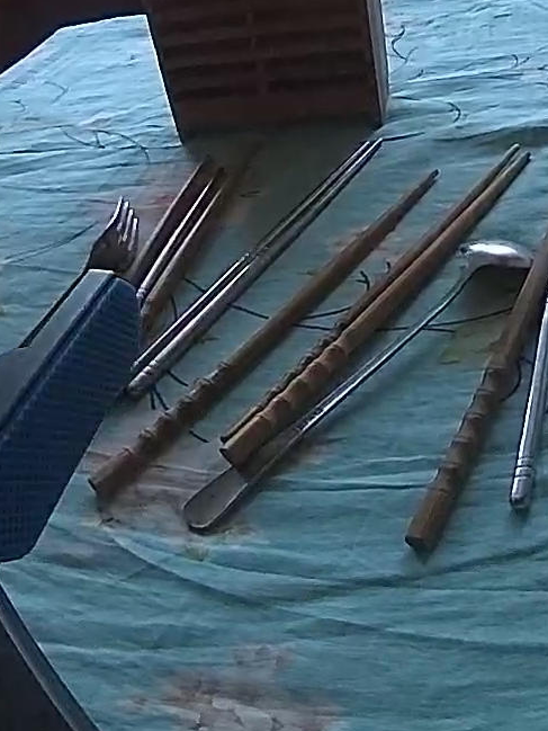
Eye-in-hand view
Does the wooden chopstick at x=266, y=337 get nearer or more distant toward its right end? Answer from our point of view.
more distant
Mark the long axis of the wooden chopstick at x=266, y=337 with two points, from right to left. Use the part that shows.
x=437, y=171 and x=93, y=495
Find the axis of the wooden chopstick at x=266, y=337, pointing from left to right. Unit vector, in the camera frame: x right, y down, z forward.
[0.62, -0.62, 0.48]
